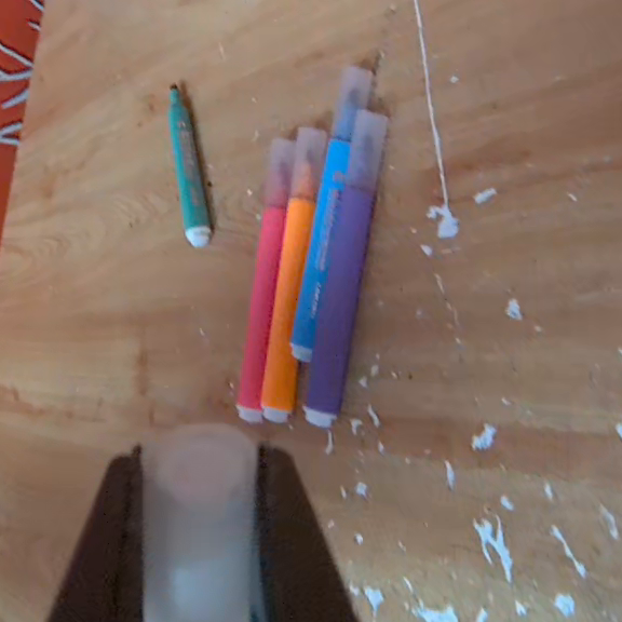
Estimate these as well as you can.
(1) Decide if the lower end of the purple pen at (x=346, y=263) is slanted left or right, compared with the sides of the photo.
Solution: Left.
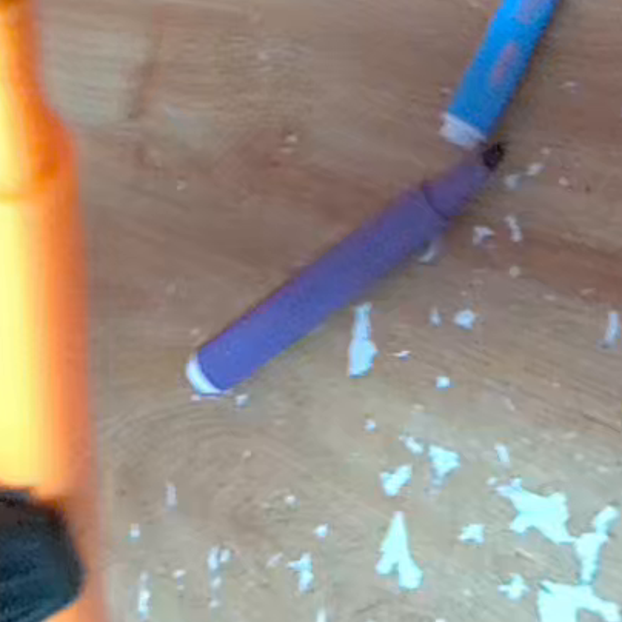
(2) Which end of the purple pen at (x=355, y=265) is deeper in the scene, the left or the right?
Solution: The left end.
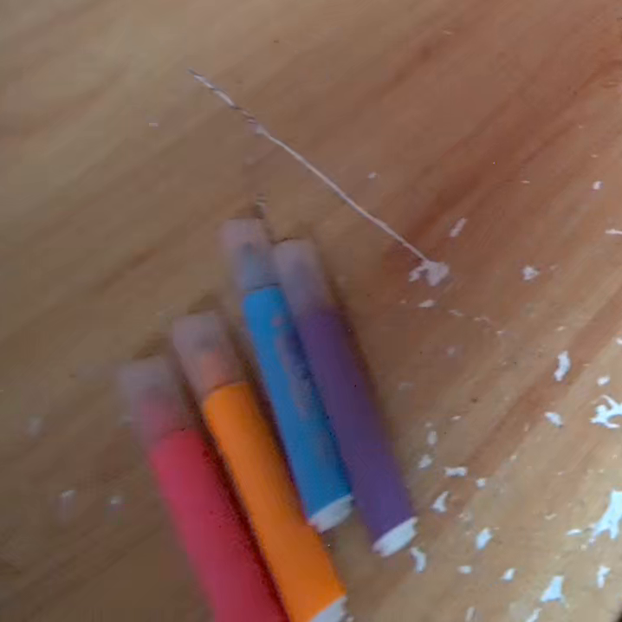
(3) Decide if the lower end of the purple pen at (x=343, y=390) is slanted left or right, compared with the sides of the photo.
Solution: Right.
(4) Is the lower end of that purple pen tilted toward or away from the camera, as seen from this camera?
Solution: Toward the camera.
